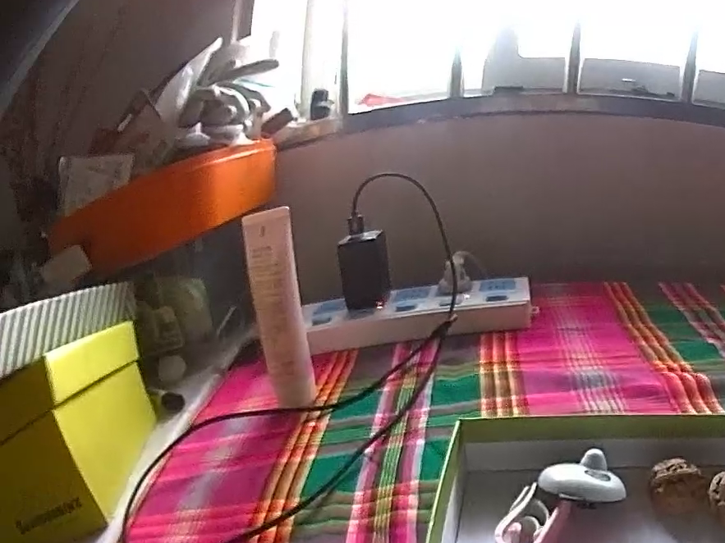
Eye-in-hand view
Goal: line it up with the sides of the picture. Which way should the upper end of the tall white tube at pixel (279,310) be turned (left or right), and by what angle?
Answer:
Turn it 9 degrees right.
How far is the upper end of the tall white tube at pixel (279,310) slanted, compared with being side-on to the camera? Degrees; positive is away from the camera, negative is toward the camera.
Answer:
-12
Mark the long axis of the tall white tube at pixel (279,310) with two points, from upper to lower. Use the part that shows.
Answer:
(268,209) and (300,409)
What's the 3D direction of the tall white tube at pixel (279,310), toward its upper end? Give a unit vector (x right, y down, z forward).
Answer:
x=-0.14, y=-0.98, z=-0.17
